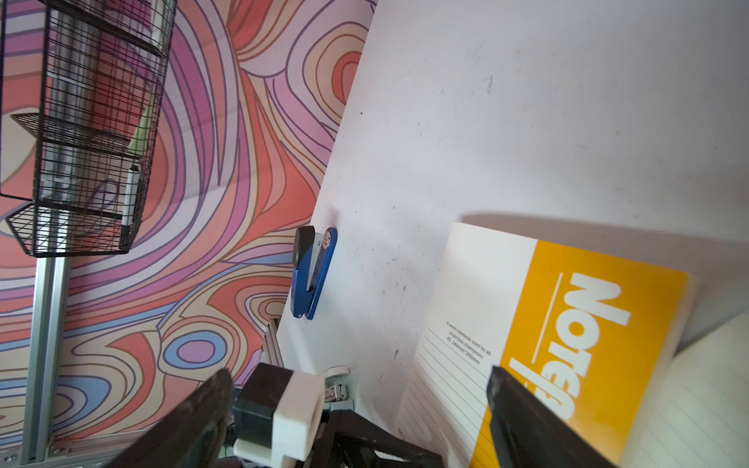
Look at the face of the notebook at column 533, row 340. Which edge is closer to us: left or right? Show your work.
Normal (right, down, forward): (-0.79, -0.19, -0.58)
Result: right

